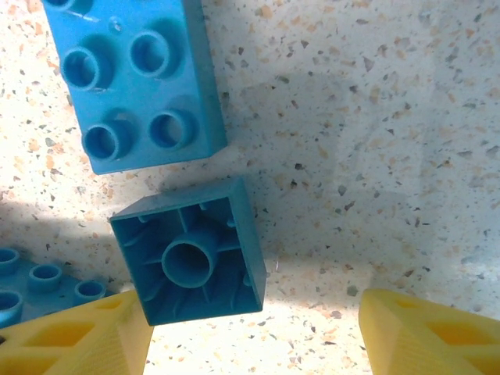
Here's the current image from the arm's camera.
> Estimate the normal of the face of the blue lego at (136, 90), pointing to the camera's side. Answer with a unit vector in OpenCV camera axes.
[-0.11, 0.25, -0.96]
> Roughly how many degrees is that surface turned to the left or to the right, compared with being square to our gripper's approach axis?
left by 6 deg
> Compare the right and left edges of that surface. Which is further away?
left
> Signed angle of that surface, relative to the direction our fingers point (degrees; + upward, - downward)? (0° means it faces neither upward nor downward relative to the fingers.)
11
